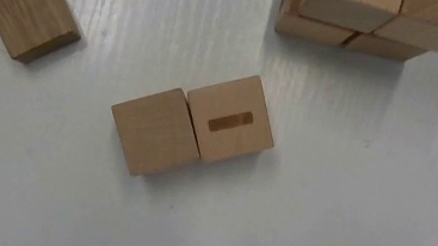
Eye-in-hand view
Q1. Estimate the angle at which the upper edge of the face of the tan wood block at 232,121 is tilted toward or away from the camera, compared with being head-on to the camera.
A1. Away by 2°.

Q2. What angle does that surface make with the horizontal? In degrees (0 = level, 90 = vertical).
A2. 1°.

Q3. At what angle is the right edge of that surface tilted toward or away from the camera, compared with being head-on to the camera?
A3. Away by 3°.

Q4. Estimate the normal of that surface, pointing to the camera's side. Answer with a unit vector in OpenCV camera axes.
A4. x=0.02, y=-0.03, z=-1.00

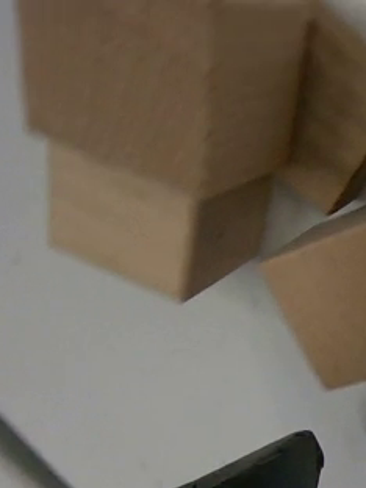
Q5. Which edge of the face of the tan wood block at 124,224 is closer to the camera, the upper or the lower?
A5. Upper.

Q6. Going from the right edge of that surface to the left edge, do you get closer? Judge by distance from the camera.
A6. No.

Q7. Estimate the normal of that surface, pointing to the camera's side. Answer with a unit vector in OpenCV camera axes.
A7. x=-0.56, y=0.35, z=-0.75

